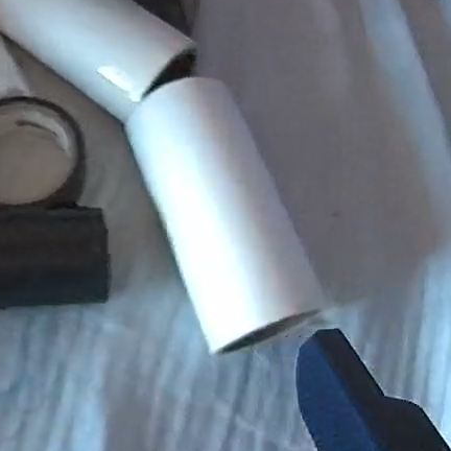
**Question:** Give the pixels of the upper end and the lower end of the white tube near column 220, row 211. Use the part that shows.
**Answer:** column 166, row 85 and column 271, row 338

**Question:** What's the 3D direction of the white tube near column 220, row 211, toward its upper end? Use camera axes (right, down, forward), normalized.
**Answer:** x=-0.37, y=-0.88, z=0.28

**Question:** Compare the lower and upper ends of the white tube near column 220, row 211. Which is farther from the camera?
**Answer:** upper

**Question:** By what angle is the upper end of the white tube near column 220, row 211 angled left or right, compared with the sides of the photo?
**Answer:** left by 23 deg

